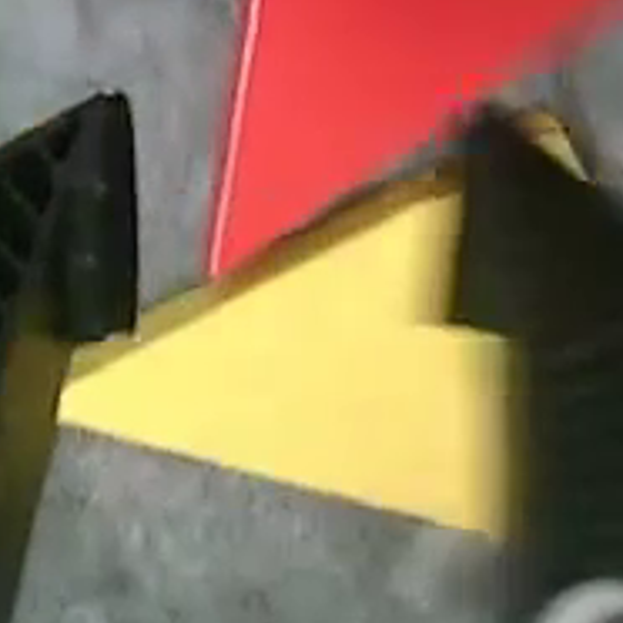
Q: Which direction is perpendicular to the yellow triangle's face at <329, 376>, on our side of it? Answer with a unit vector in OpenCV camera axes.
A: (0.10, 0.50, -0.86)
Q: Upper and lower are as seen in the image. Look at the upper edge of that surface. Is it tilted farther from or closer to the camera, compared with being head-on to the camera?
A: Closer.
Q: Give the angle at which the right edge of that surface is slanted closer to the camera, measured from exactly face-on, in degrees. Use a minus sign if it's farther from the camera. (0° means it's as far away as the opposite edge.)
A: -8
